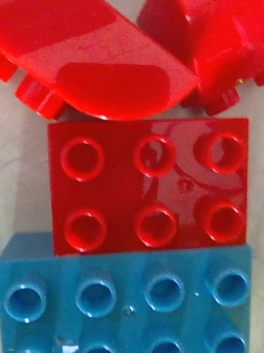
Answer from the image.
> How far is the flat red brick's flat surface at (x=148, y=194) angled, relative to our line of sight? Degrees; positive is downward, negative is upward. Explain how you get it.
Normal (right, down, forward): x=0.14, y=0.26, z=-0.96
Result: 19
